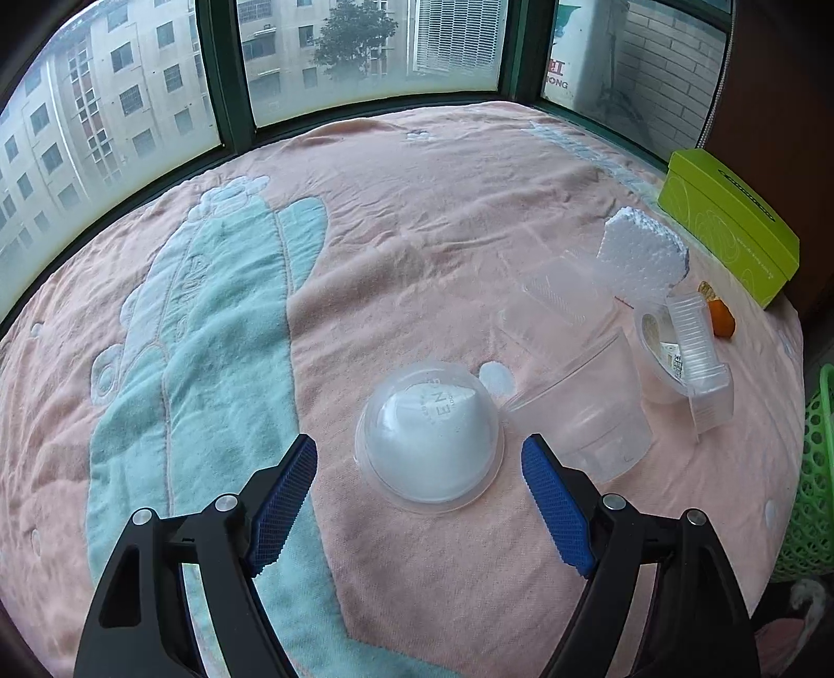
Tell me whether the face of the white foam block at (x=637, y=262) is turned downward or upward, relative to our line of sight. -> downward
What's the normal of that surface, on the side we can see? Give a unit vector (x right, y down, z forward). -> (-0.60, 0.61, -0.51)
